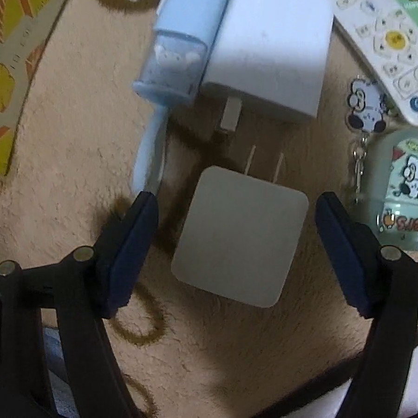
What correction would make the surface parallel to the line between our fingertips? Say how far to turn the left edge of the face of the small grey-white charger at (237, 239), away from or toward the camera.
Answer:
Turn it 3° toward the camera.
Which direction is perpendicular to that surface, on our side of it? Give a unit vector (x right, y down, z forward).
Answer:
[-0.15, 0.00, -0.99]
